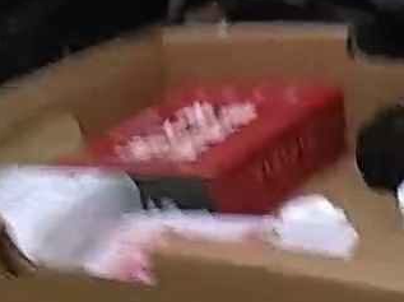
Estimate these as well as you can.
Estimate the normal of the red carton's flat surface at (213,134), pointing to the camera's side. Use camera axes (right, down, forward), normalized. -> [-0.20, -0.92, -0.34]
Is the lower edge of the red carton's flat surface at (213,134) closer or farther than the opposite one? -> Closer.
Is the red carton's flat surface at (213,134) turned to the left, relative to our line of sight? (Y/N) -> Y
